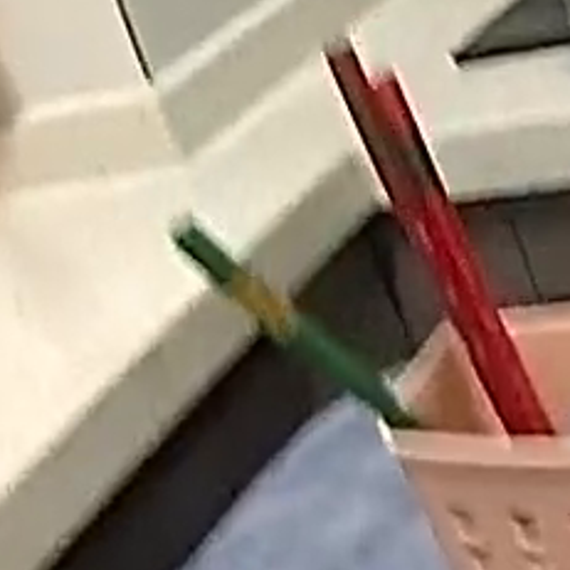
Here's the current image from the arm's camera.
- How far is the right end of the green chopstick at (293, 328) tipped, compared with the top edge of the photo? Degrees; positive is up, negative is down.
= -39
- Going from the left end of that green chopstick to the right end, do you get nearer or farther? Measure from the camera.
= Farther.
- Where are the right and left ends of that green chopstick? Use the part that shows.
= (414, 425) and (175, 229)
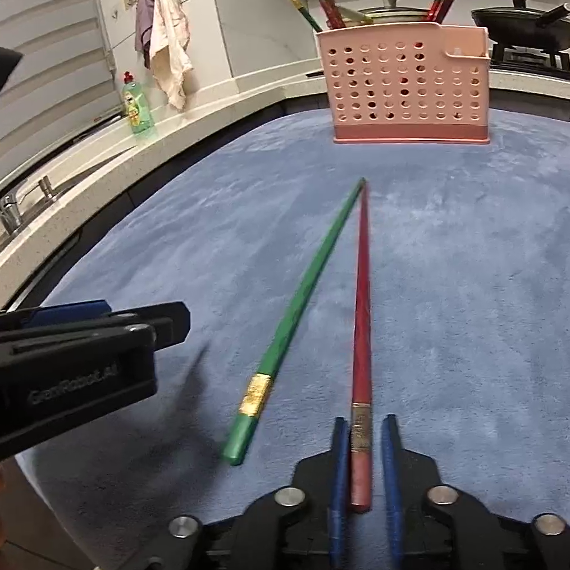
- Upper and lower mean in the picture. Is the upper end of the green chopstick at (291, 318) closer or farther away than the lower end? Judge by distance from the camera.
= Farther away.
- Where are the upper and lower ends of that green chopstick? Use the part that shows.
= (363, 178) and (228, 463)
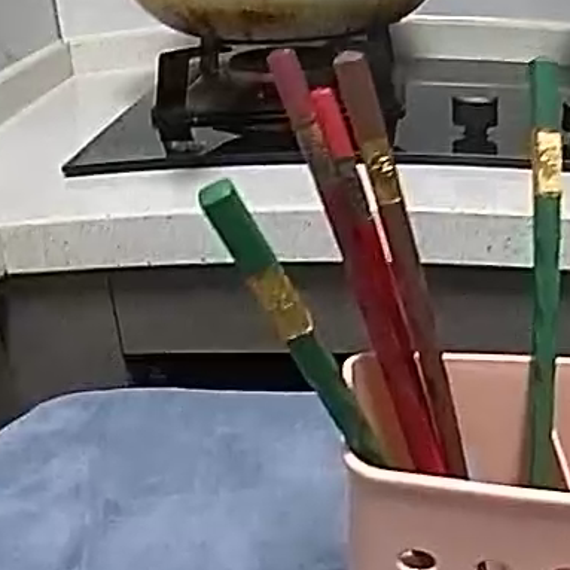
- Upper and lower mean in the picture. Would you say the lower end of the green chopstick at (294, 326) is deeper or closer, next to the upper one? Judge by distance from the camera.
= Deeper.
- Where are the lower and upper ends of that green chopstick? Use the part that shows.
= (378, 470) and (208, 185)
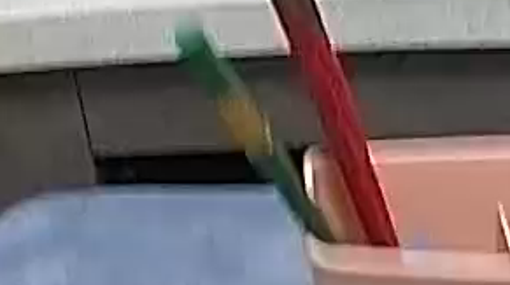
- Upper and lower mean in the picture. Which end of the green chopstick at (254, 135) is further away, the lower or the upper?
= Lower.
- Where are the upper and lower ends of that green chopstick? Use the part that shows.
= (182, 26) and (326, 244)
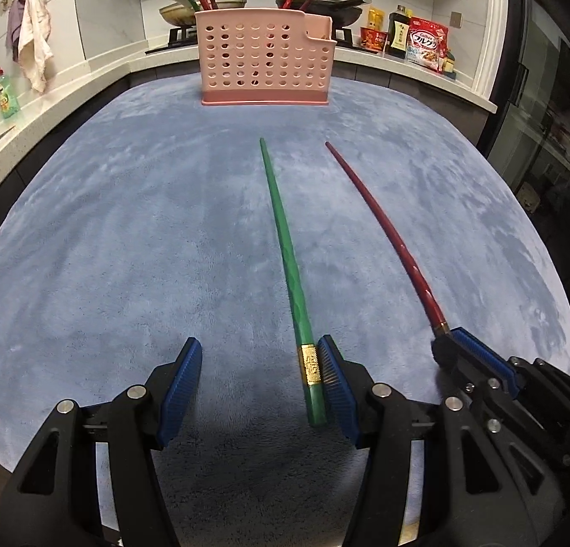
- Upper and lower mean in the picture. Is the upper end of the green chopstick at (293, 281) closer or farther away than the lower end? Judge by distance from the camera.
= Farther away.
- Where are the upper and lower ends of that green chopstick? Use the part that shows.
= (261, 138) and (318, 425)
